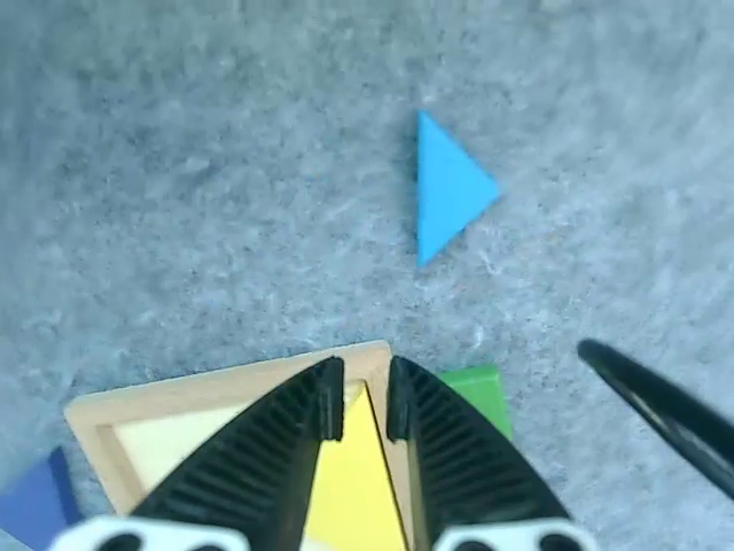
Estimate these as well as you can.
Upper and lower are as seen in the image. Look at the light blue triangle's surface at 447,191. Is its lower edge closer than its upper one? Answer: no
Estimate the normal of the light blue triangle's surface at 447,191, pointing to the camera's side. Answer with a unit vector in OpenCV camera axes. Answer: x=-0.07, y=0.35, z=-0.94
